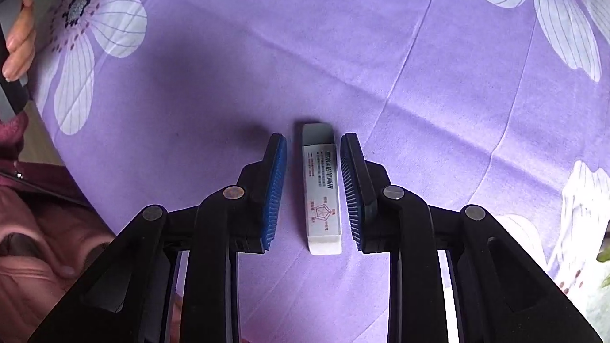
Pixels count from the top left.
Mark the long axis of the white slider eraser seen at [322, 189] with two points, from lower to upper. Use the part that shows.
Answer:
[326, 255] and [318, 123]
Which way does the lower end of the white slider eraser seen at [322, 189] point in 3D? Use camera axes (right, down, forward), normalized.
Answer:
[0.05, 1.00, -0.03]
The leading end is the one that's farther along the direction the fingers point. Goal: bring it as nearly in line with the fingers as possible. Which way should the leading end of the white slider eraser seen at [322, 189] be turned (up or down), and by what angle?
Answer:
Turn it 53° down.
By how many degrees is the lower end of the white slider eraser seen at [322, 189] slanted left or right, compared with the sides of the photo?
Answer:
4° right.
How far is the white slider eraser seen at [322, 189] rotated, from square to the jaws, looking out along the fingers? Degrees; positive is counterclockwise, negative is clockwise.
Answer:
4
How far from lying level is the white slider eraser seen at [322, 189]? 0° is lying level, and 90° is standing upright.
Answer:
1°.
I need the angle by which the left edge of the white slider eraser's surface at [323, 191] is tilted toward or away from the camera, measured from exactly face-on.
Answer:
2° away from the camera.
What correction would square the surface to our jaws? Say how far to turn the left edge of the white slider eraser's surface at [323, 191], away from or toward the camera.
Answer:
Turn it 4° toward the camera.
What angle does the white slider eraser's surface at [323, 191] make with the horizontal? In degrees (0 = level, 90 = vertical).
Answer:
2°.
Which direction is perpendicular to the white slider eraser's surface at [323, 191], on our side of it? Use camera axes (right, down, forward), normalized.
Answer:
[-0.09, -0.02, -1.00]
